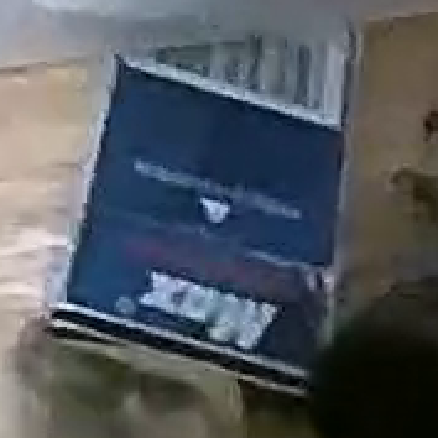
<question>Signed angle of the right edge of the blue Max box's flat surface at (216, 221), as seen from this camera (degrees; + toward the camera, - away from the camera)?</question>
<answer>-20</answer>
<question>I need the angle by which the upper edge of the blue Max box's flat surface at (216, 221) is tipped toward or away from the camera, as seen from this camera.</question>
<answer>34 degrees away from the camera</answer>
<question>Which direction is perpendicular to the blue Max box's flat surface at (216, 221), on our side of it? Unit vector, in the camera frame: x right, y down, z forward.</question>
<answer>x=0.28, y=-0.54, z=-0.79</answer>
